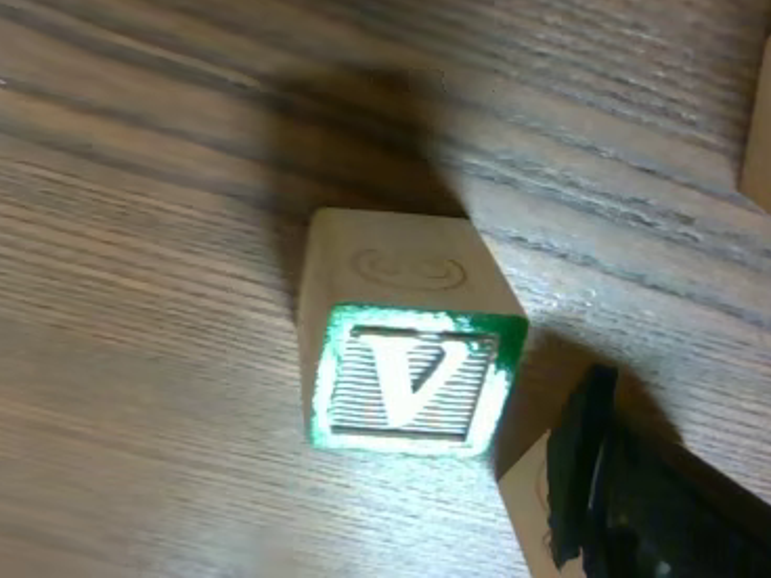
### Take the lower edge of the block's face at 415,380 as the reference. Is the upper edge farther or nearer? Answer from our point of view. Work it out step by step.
Normal (right, down, forward): [0.19, 0.55, -0.81]
Result: nearer

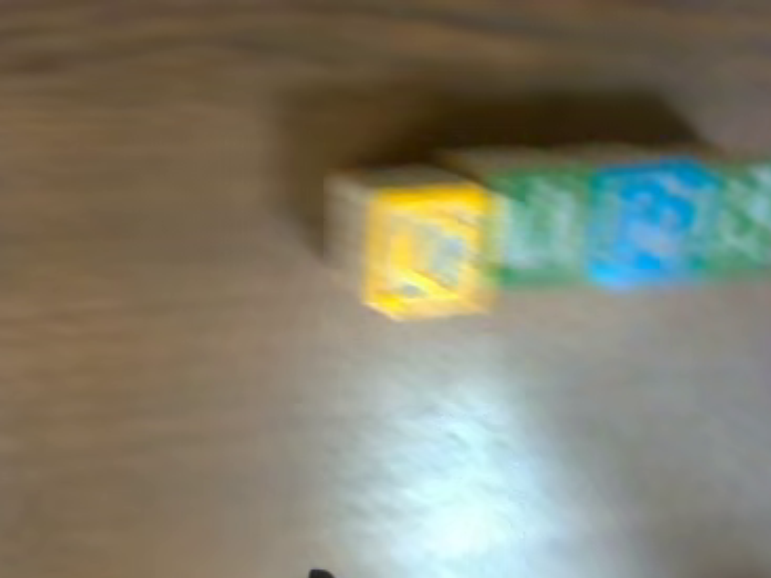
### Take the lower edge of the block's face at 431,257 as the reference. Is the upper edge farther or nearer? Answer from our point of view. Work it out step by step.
Normal (right, down, forward): [0.35, 0.38, -0.85]
Result: nearer

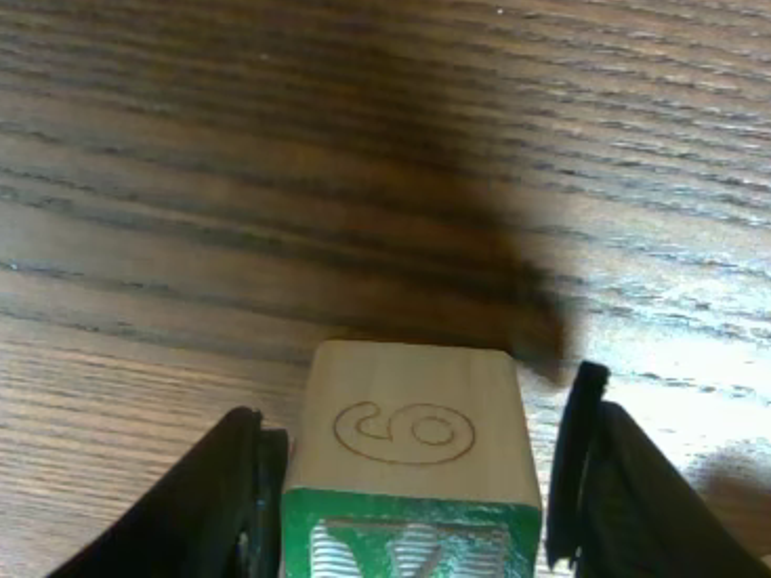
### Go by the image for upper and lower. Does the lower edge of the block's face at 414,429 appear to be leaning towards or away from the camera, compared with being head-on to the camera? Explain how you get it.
Normal (right, down, forward): [0.07, -0.84, -0.54]
Result: towards

